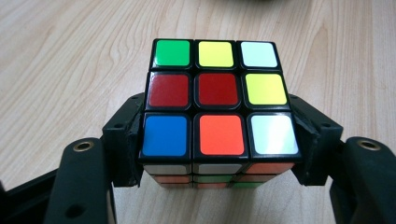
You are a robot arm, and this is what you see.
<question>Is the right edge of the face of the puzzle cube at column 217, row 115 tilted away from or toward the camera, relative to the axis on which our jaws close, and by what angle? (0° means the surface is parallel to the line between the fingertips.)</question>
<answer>Away by 1 degree.</answer>
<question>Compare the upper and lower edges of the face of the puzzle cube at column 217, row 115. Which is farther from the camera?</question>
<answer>Upper.</answer>
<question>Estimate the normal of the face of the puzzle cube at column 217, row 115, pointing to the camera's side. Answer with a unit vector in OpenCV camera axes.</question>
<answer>x=0.01, y=-0.45, z=-0.89</answer>
